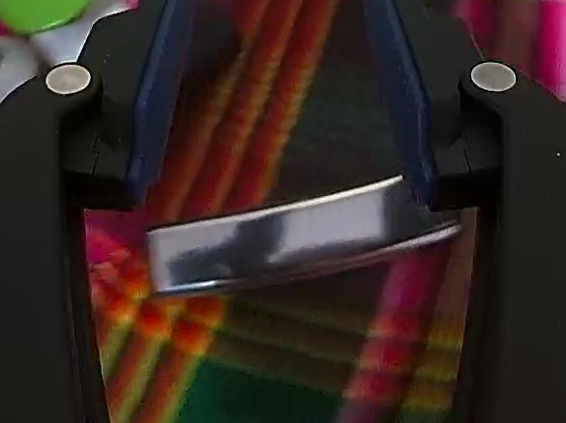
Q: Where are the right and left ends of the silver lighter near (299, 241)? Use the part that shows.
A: (448, 196) and (146, 268)
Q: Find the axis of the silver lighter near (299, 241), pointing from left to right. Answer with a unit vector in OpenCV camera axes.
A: [0.96, -0.25, -0.10]
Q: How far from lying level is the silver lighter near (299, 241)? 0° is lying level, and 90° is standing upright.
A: 1°.
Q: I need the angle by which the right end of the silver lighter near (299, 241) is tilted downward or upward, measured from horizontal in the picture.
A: Up by 14°.
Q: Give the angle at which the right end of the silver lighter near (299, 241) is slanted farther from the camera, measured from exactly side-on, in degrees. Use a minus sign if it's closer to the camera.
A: -5
